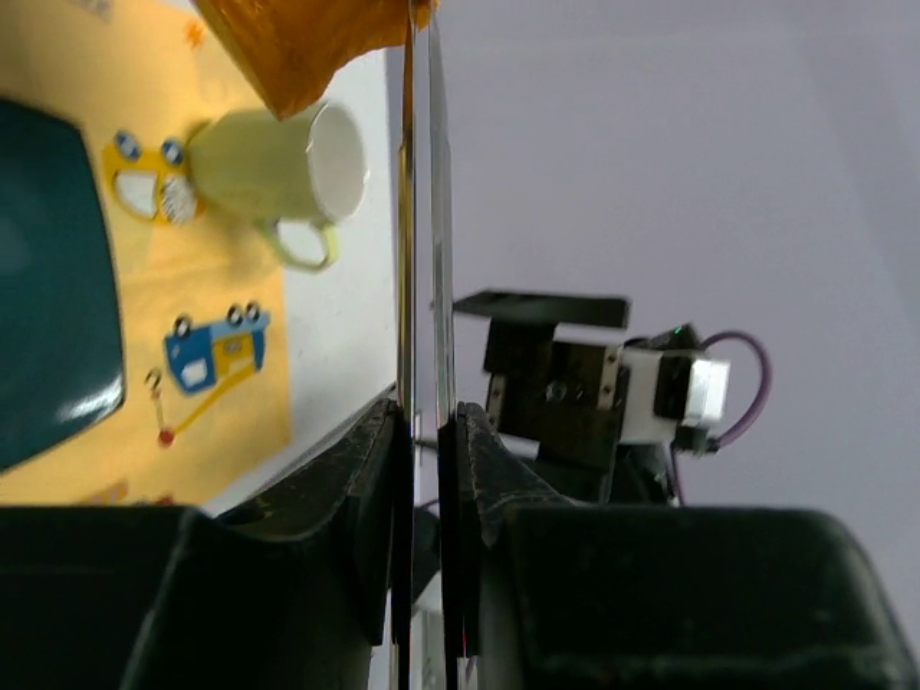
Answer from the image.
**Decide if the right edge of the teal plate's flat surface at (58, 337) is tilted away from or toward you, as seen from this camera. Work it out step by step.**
Normal (right, down, forward): (0.95, 0.08, -0.30)
Result: Away

